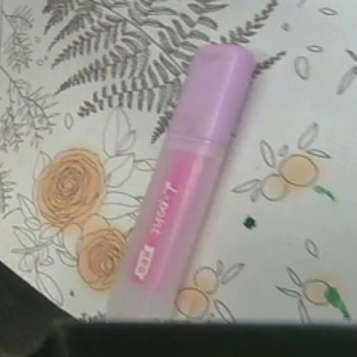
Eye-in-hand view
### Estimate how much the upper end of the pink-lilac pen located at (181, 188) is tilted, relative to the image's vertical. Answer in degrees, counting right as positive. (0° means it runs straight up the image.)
19

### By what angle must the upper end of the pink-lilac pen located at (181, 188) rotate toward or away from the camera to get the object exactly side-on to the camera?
turn it toward the camera by 8 degrees

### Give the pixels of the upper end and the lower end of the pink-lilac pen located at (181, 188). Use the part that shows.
(230, 44) and (132, 328)

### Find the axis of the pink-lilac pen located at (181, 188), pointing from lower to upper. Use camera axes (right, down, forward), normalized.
[0.31, -0.94, 0.14]

